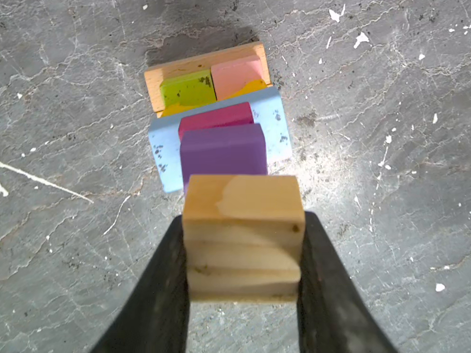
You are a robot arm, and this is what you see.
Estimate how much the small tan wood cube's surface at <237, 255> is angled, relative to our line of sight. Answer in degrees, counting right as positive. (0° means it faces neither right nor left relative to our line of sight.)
-7

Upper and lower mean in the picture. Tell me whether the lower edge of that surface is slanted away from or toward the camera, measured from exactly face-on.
away

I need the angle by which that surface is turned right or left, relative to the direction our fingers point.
5 degrees left

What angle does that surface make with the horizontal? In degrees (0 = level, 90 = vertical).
10 degrees

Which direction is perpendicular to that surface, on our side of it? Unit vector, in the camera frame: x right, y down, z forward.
x=-0.10, y=0.52, z=-0.85

